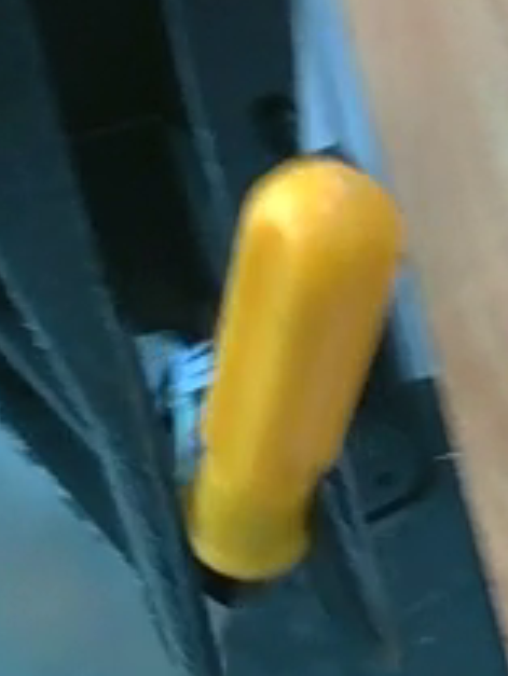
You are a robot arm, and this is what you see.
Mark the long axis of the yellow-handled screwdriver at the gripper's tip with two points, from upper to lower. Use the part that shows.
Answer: [343, 162] and [230, 580]
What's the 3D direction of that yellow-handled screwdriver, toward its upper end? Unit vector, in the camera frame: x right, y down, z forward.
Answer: (0.15, -0.64, -0.75)
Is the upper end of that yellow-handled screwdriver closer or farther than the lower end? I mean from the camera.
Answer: Closer
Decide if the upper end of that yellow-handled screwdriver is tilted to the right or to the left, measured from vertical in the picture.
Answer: Right
